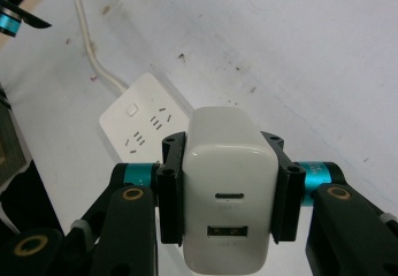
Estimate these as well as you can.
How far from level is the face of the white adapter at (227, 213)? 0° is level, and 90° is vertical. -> 36 degrees
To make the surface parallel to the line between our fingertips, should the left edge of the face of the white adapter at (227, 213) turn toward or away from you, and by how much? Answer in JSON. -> {"turn": "toward", "degrees": 1}
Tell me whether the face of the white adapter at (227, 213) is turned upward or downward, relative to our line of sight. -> down
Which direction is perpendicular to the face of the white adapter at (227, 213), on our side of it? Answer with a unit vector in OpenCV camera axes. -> x=0.00, y=0.30, z=-0.95
